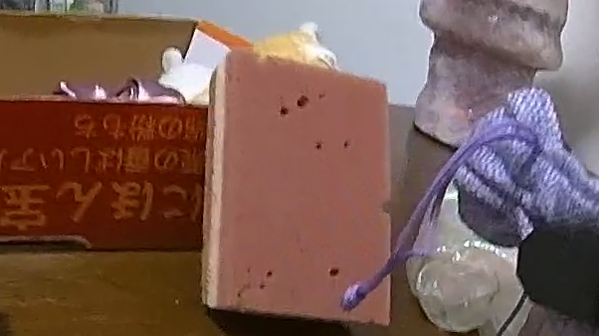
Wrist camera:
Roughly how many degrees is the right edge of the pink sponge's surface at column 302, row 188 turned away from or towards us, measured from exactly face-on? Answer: 24° away from us
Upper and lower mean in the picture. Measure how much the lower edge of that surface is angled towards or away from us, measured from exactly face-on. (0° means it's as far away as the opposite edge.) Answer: 13° towards us
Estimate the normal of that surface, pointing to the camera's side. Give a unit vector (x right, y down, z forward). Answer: [0.40, -0.23, -0.89]
